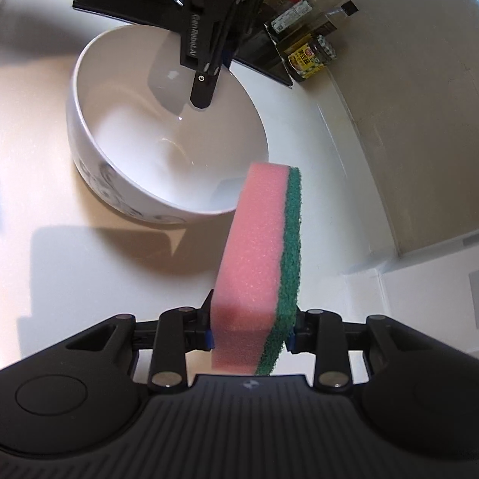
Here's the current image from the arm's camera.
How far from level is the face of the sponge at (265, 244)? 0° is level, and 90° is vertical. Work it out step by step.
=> Normal (right, down, forward): x=0.03, y=-0.67, z=-0.74
Up: x=0.67, y=-0.25, z=-0.70
Result: 45 degrees
